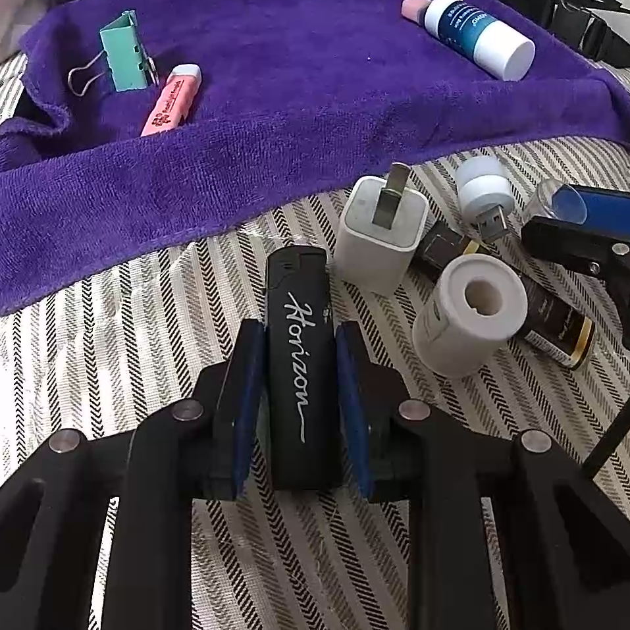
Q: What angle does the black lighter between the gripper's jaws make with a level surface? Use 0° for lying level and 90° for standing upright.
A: 4°
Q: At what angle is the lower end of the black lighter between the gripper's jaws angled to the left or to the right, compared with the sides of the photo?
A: right by 3°
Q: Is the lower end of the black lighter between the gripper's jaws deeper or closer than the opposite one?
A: closer
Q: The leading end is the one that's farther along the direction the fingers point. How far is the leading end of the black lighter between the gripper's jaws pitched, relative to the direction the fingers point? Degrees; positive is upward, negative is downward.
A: 41
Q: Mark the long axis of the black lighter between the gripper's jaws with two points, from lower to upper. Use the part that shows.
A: (310, 492) and (295, 243)
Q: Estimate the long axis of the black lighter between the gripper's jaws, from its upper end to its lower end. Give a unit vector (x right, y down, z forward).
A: [0.07, 0.93, -0.37]
